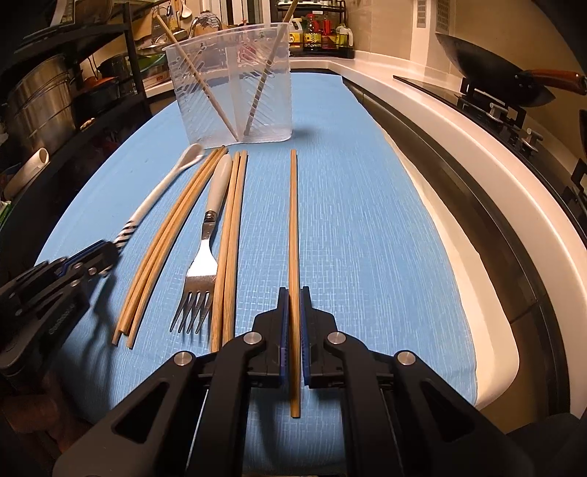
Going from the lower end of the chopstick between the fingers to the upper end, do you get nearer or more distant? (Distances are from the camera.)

More distant

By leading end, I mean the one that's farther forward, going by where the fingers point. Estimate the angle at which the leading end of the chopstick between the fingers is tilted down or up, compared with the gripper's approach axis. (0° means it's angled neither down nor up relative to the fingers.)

35° up

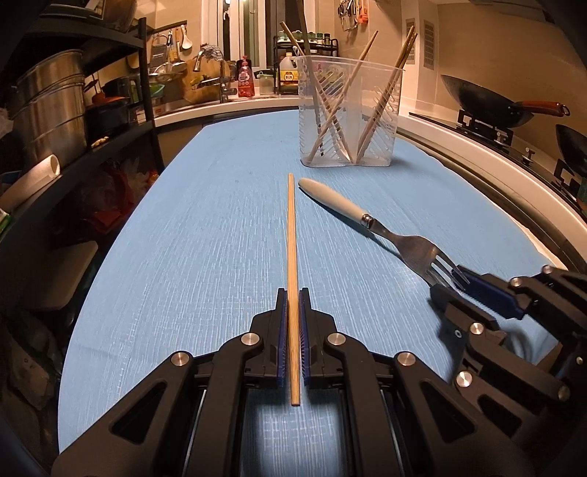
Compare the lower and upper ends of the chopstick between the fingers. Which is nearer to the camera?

The lower end

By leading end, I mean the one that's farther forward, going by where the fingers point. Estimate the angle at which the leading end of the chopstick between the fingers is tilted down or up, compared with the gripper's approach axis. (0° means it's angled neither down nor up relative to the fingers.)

23° up

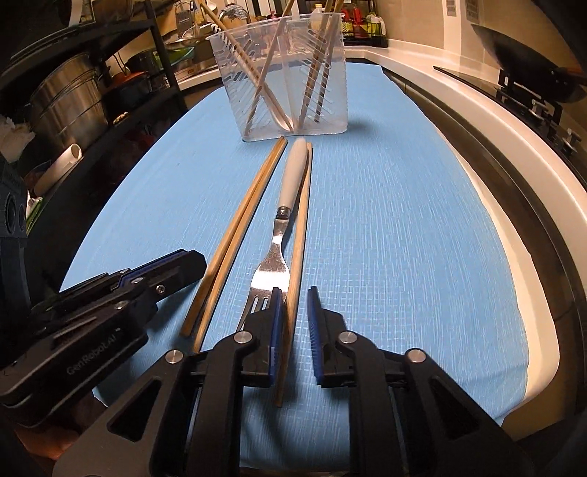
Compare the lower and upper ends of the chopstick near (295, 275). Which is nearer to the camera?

The lower end

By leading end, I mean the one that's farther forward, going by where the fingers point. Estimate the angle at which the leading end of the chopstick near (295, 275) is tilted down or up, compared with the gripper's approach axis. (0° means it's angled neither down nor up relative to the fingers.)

39° up

